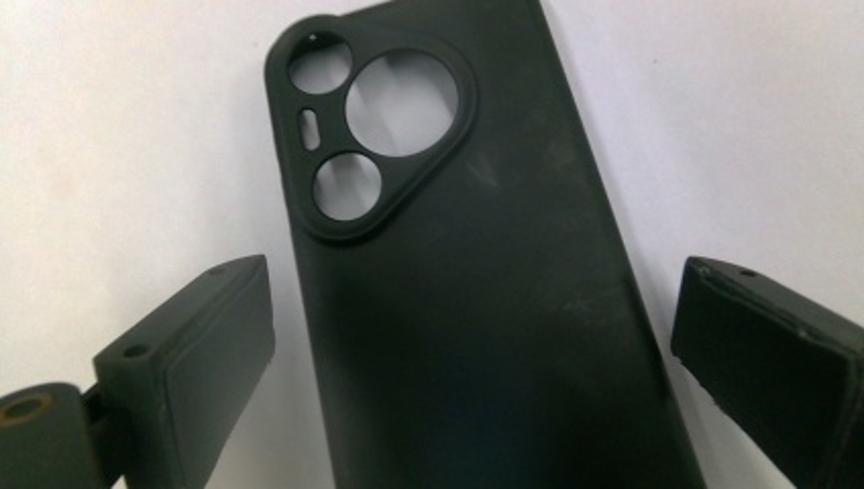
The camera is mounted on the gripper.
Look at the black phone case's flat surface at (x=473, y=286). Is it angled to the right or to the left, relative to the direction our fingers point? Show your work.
Normal (right, down, forward): [-0.17, -0.16, -0.97]
Fingers: [-0.01, -0.31, 0.95]
Result: Left.
